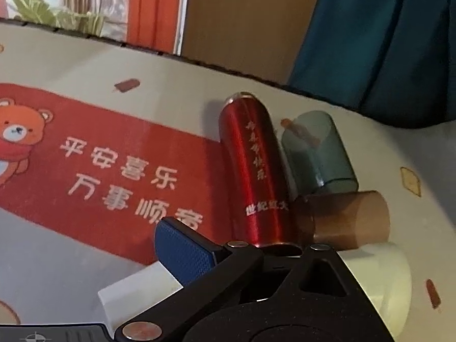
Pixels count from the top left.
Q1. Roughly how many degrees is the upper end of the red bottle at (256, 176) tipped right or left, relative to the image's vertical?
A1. left by 10 degrees

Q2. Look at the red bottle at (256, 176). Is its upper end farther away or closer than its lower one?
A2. farther away

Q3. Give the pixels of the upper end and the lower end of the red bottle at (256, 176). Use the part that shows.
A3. (238, 93) and (267, 259)

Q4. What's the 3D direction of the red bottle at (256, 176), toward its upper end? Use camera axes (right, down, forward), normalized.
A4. x=-0.11, y=-0.75, z=0.65

